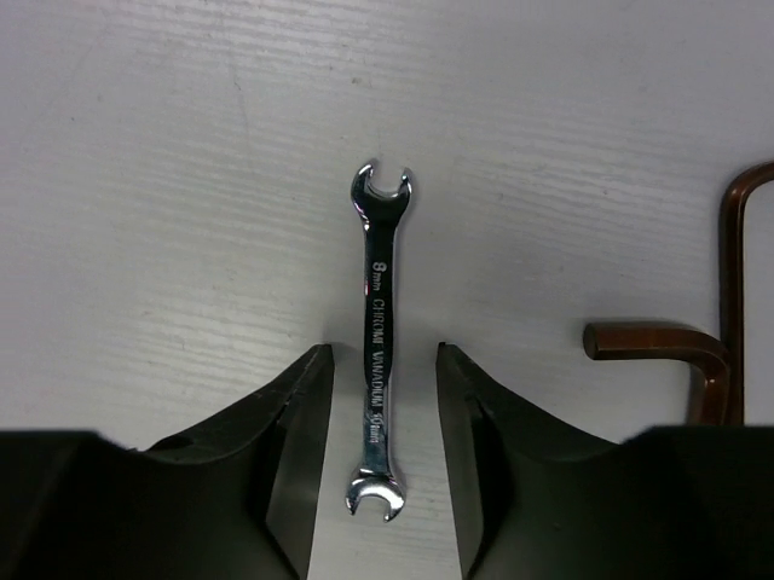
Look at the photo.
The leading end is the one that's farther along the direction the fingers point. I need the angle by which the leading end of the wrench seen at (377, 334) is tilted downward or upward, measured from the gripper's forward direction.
Up by 59 degrees.
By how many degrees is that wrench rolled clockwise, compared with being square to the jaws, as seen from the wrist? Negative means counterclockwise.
2
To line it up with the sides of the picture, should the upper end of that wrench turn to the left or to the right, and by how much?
Turn it left by 1 degree.
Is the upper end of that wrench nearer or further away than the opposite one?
Nearer.
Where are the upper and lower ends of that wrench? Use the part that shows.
(379, 160) and (374, 521)
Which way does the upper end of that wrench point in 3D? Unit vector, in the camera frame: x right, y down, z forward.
(0.02, -0.95, -0.30)
